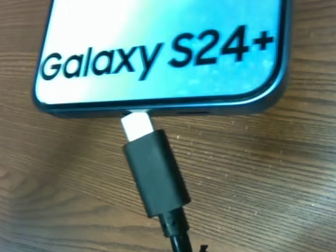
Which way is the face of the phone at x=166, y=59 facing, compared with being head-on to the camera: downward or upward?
Up.
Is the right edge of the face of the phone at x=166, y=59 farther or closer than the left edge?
Closer.
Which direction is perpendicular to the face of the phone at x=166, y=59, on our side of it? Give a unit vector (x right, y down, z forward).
(-0.47, -0.25, -0.85)
